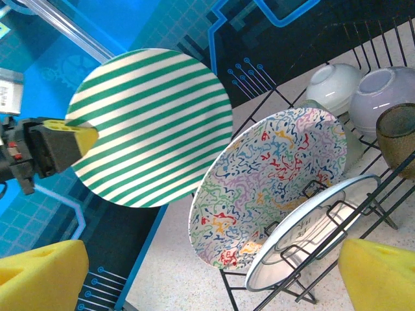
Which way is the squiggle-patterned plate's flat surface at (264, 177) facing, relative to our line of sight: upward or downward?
downward

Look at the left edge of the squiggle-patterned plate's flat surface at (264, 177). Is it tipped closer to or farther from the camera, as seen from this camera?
closer to the camera

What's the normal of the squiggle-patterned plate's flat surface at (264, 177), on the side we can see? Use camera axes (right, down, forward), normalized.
x=0.43, y=0.46, z=-0.77

